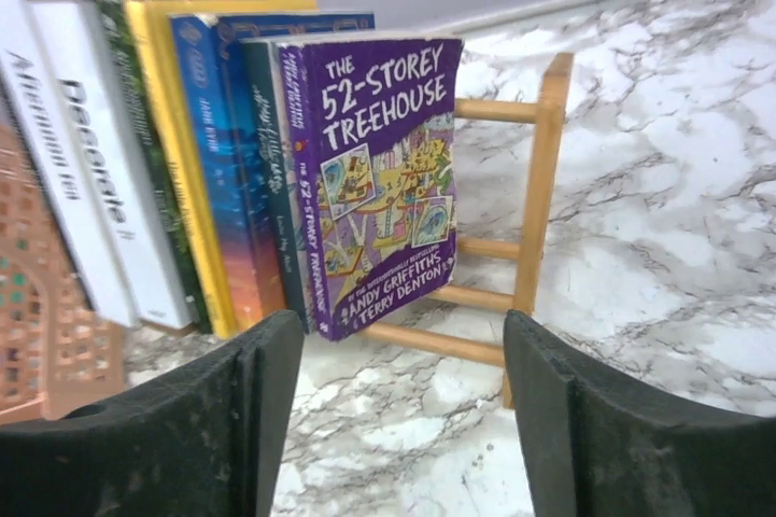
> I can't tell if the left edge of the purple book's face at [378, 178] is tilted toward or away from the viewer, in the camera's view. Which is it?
toward
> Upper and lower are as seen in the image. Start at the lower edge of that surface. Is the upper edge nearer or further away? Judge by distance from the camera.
nearer
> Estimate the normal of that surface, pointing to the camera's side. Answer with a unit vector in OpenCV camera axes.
(0.69, 0.32, -0.65)
